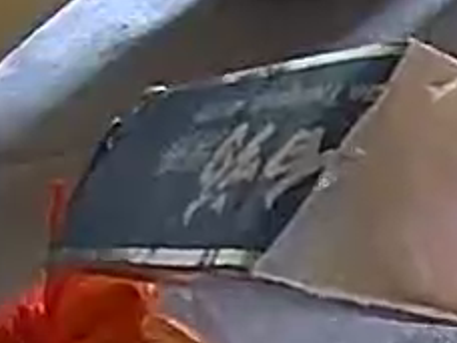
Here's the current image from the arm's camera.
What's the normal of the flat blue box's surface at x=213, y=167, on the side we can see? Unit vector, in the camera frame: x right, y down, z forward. x=-0.72, y=-0.59, z=-0.36
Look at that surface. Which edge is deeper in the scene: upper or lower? The upper edge.
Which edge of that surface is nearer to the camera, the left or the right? The right edge.
